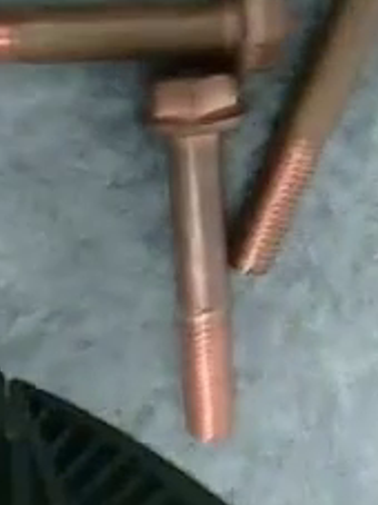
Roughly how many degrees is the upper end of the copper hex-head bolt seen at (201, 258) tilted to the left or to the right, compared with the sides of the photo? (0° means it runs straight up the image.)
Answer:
to the left by 3 degrees
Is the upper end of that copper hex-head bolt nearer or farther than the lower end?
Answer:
nearer
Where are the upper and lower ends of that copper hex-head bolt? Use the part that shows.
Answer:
(191, 77) and (211, 441)
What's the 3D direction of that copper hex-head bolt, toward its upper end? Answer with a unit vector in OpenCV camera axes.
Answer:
[-0.05, -0.92, -0.39]
